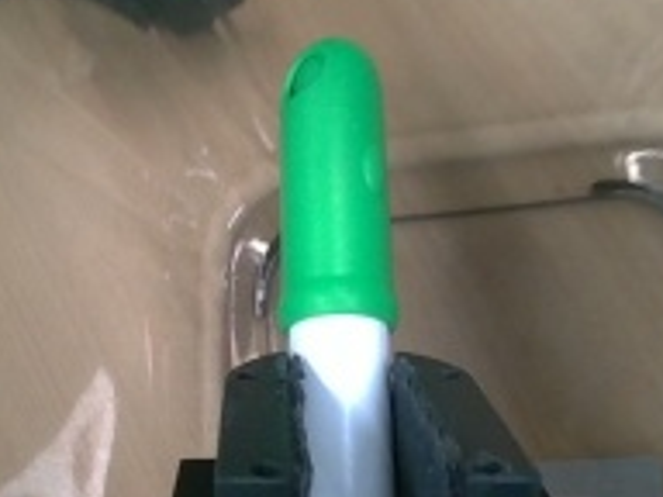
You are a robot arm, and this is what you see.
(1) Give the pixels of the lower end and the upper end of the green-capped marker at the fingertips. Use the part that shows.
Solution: (x=336, y=329) and (x=337, y=39)
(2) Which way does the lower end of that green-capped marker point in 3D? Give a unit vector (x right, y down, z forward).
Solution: [0.00, 0.92, -0.39]
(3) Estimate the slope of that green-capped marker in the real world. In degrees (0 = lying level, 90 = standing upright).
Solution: 9 degrees
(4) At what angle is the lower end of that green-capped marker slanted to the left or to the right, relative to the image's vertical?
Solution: 0 degrees
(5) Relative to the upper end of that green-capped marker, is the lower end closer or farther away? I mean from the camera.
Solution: closer
